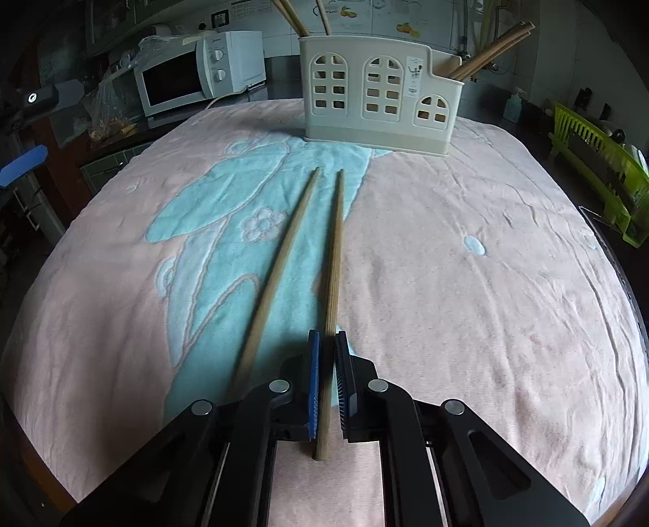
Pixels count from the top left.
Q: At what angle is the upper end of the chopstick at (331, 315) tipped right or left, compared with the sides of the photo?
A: 4° right
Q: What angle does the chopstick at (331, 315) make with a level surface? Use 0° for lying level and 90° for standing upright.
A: 0°
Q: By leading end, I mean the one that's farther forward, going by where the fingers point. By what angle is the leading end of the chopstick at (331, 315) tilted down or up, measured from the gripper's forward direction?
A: 39° up
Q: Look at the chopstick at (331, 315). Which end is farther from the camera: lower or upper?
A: upper
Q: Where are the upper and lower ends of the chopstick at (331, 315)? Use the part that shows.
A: (341, 169) and (319, 460)
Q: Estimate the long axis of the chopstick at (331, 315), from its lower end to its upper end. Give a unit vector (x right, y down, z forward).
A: (0.08, -0.77, 0.64)
